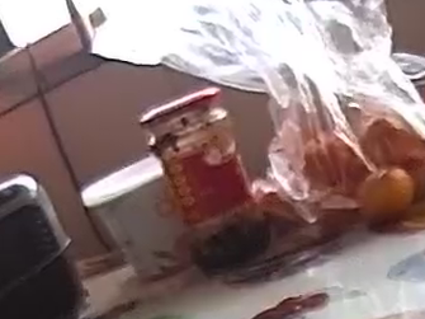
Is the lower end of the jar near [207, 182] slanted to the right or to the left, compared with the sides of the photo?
Right
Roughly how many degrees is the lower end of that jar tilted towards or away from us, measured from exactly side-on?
Away by 11°
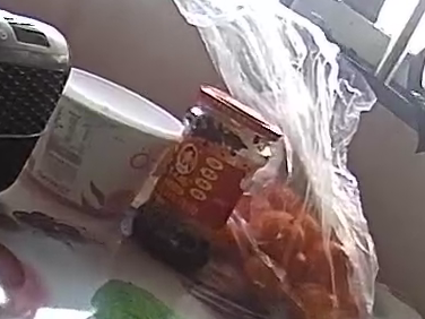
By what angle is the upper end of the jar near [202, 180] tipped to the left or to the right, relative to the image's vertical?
Right by 31°
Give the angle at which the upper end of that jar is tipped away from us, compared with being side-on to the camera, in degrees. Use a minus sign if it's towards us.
-14
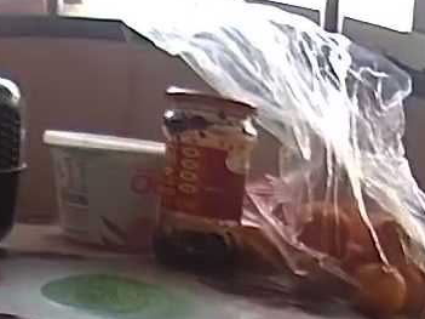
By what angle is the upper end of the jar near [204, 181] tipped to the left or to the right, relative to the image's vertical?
Right by 3°
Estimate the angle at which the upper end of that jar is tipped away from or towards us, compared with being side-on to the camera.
Towards by 5°
